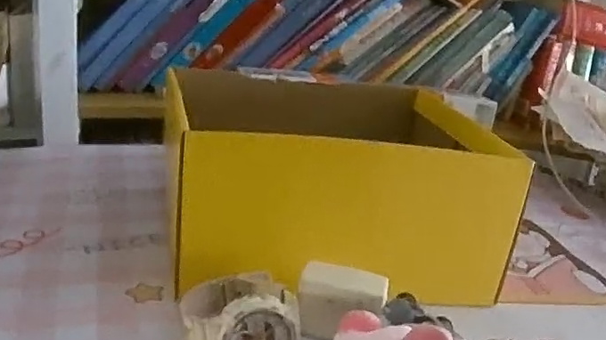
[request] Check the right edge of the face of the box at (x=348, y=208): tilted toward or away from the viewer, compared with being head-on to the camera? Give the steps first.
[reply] Normal (right, down, forward): (0.21, 0.35, -0.91)
Result: Away from the viewer
